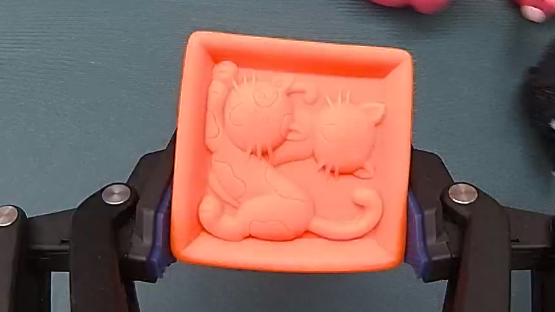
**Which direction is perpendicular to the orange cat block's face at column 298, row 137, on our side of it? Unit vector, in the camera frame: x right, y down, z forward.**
[0.04, 0.06, -1.00]

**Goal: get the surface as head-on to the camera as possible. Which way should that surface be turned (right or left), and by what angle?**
Turn it left by 5 degrees

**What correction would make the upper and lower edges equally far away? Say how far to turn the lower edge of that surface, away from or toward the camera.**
Turn it toward the camera by 1 degree

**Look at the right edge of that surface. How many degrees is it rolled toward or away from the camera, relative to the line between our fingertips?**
Away from the camera by 3 degrees

